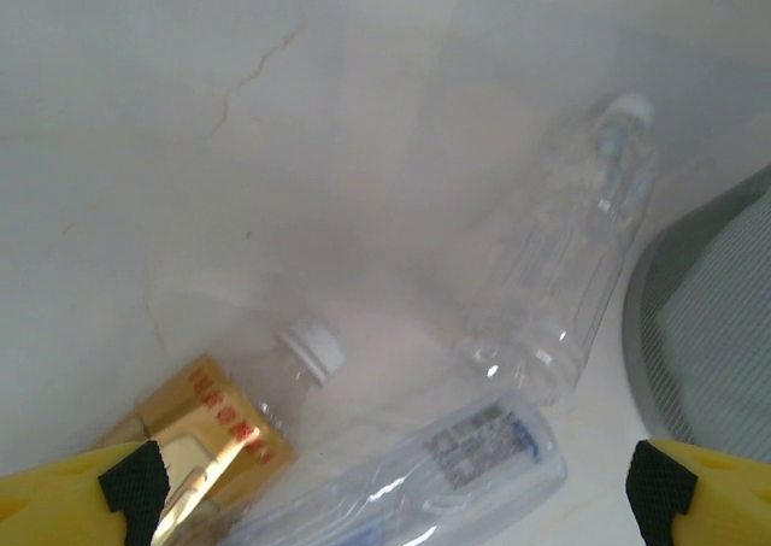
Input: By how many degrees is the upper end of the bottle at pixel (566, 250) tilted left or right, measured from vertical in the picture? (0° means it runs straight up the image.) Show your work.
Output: Ends: upper (628, 92); lower (511, 391)
Result: 21° right
